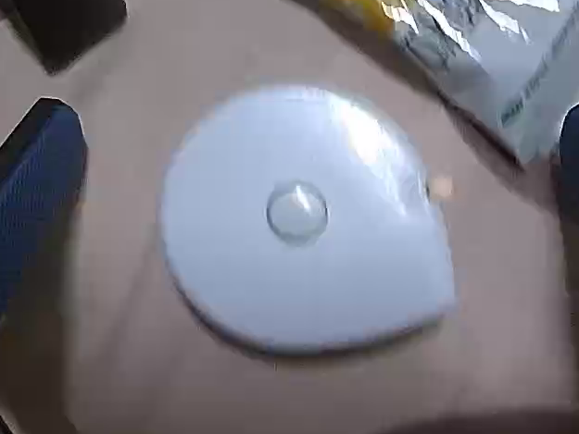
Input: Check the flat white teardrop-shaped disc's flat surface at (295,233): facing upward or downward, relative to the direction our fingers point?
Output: Up.
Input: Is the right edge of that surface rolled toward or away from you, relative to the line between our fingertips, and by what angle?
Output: Toward by 6°.
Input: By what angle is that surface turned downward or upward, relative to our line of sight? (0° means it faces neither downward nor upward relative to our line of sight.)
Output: Down by 4°.
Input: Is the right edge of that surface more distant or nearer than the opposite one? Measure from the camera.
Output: Nearer.
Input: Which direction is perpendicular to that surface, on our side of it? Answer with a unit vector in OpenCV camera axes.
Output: [-0.16, 0.04, -0.99]
